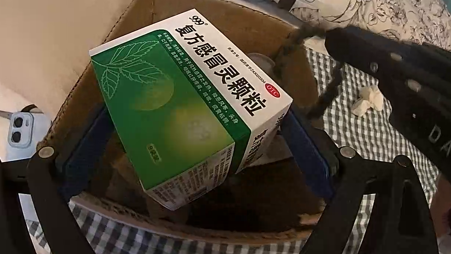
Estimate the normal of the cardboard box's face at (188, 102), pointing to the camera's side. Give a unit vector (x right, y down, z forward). [0.09, -0.42, -0.90]
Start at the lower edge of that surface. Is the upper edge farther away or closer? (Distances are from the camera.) farther away
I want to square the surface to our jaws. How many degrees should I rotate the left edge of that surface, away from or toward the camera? turn it 1 degree toward the camera
